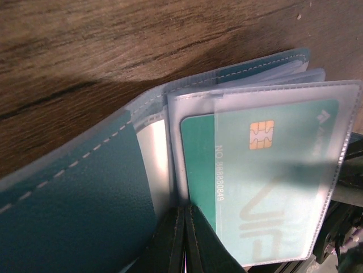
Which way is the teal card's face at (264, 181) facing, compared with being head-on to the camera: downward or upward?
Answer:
down
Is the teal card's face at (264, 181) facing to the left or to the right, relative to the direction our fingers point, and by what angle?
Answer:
4° right
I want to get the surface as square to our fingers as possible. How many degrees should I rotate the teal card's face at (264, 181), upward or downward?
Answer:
turn it 4° up
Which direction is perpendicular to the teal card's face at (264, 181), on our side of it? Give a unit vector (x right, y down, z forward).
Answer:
x=0.06, y=0.47, z=-0.88
